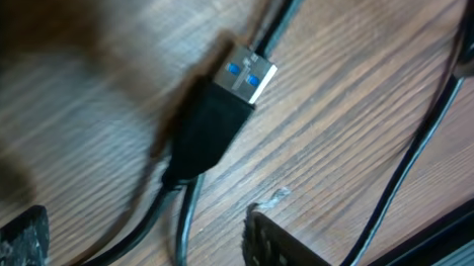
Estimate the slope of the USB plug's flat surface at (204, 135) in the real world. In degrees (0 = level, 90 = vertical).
28°
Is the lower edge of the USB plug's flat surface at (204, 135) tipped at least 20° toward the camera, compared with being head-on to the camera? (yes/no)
no
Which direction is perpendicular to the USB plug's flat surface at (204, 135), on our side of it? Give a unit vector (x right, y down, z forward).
[0.07, 0.51, -0.86]
